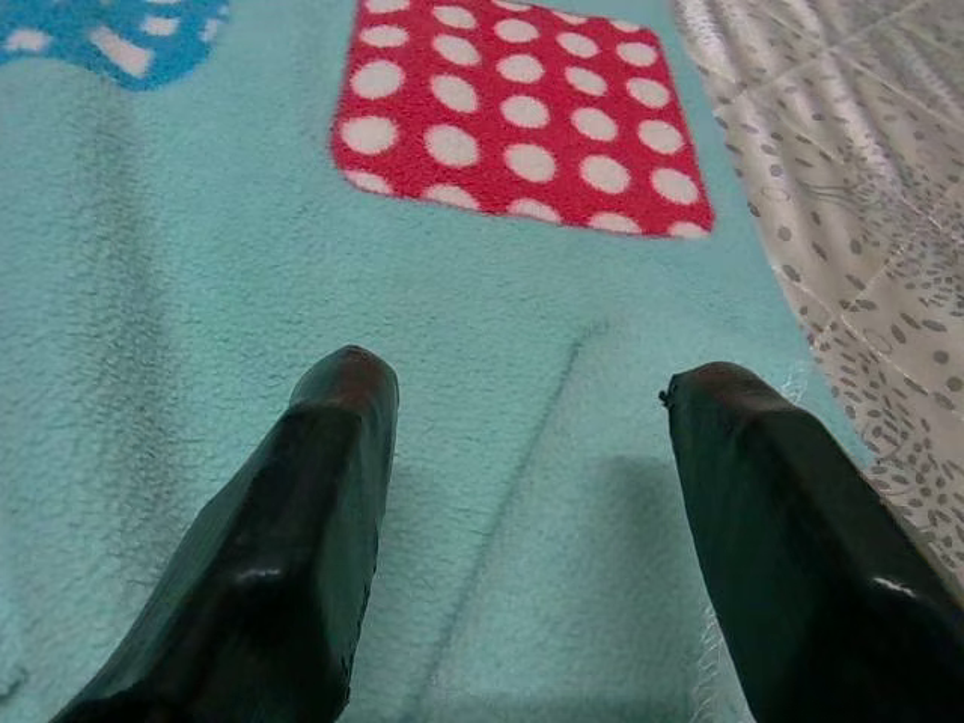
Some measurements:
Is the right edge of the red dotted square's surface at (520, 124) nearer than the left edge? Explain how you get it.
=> Normal (right, down, forward): x=0.24, y=-0.56, z=-0.79
Result: No
